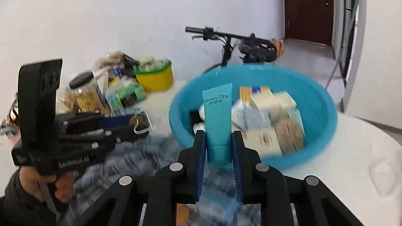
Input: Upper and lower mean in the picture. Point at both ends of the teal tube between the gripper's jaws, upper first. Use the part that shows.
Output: (x=217, y=83) and (x=218, y=163)
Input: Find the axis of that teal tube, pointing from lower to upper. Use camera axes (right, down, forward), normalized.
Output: [0.04, -0.85, 0.53]
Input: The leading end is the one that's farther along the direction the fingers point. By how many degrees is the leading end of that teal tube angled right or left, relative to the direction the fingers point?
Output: Left by 1°.
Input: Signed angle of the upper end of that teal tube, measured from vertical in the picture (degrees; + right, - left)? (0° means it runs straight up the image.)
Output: -1
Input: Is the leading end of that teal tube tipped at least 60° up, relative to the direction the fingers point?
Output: No.
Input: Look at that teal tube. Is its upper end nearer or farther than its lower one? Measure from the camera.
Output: Farther.
